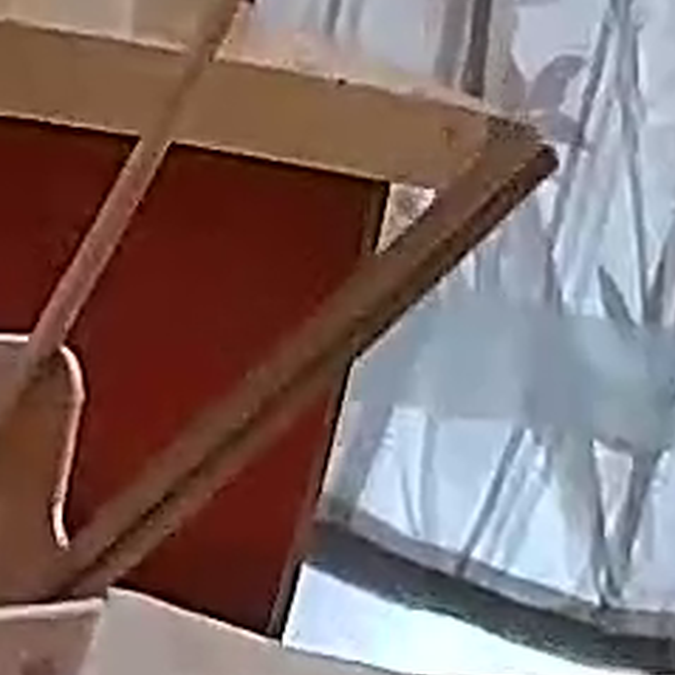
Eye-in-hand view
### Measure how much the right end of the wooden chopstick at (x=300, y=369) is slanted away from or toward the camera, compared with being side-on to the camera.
13° toward

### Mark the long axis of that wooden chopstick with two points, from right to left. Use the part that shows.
(x=540, y=135) and (x=51, y=597)

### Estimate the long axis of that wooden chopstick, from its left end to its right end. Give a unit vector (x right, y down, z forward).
[0.72, -0.67, -0.19]

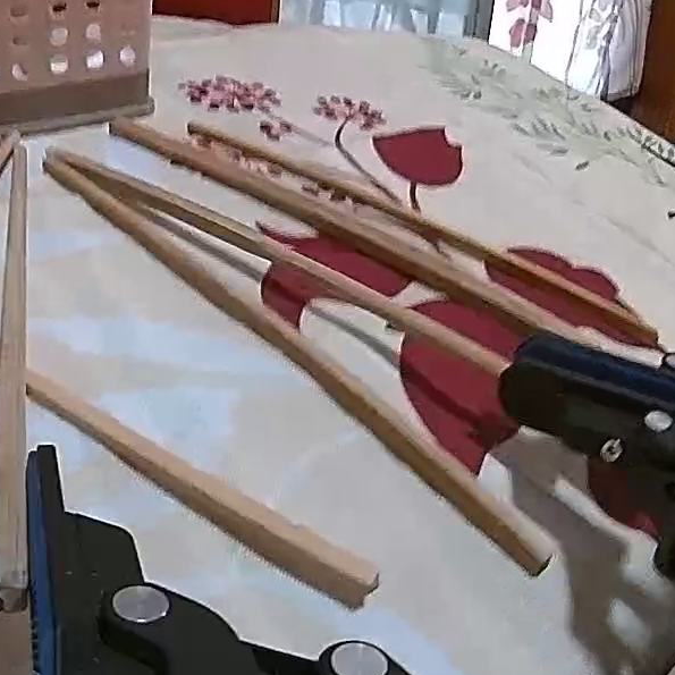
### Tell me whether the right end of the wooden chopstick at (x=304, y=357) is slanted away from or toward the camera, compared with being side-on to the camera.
Toward

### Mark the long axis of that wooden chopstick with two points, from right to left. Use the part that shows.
(x=544, y=566) and (x=45, y=160)

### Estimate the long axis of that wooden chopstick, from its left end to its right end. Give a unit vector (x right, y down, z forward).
[0.73, 0.54, -0.42]

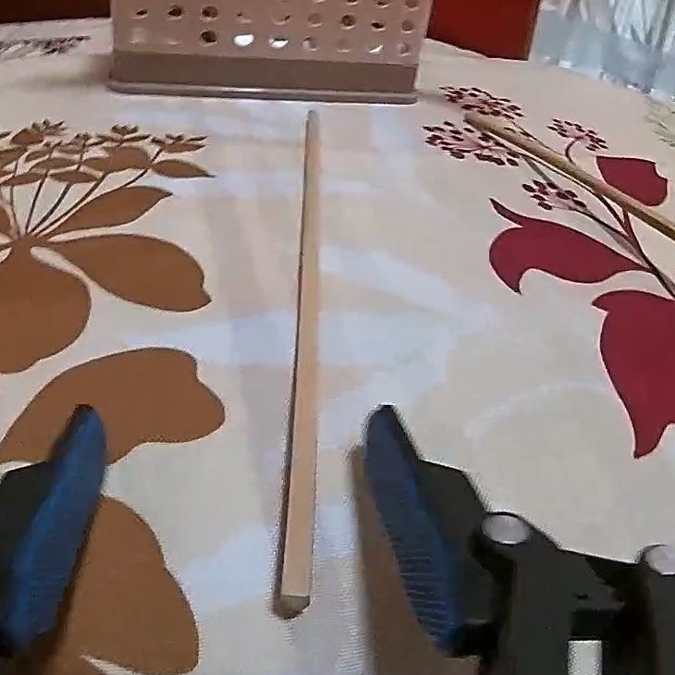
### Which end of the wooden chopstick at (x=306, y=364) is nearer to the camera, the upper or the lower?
Lower

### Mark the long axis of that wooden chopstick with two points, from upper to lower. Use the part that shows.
(x=311, y=110) and (x=291, y=615)

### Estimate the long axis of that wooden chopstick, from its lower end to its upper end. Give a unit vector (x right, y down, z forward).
[-0.02, -0.70, 0.72]

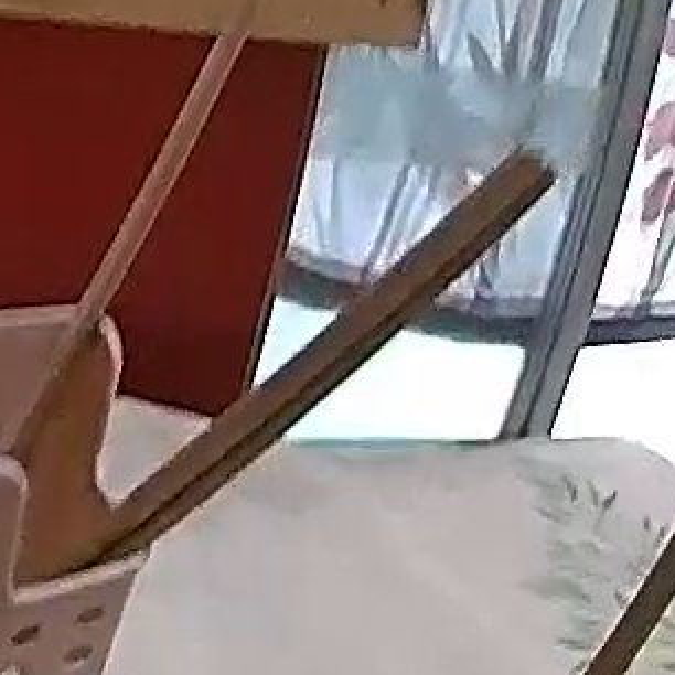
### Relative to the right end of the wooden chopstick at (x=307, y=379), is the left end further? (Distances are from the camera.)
Yes

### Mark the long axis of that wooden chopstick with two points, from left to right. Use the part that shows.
(x=56, y=584) and (x=541, y=157)

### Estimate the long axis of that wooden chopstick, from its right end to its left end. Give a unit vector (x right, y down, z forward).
[-0.73, 0.63, 0.27]

